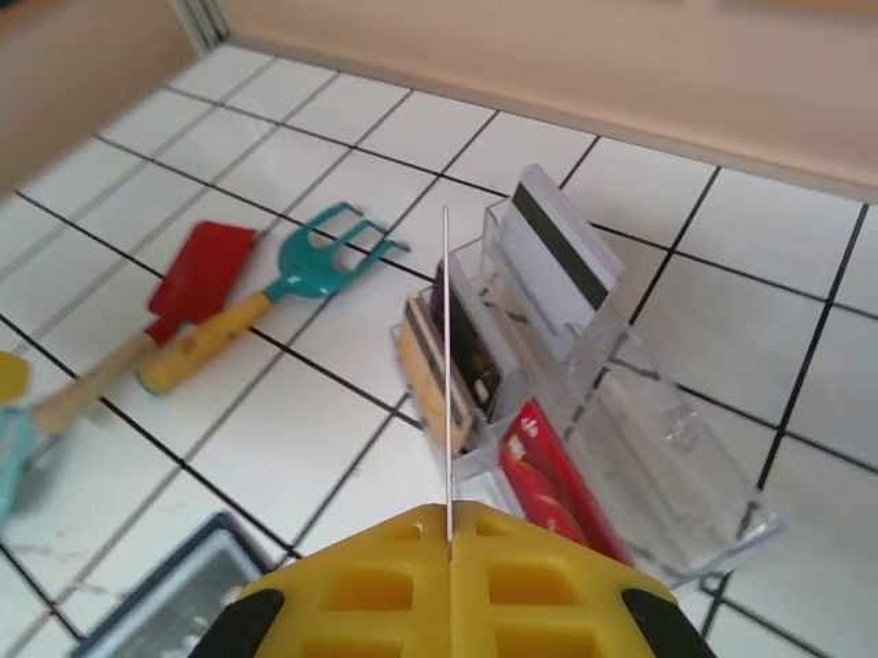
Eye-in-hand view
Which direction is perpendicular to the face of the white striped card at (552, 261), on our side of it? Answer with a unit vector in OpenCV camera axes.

x=-0.87, y=0.06, z=-0.49

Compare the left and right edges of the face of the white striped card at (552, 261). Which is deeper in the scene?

left

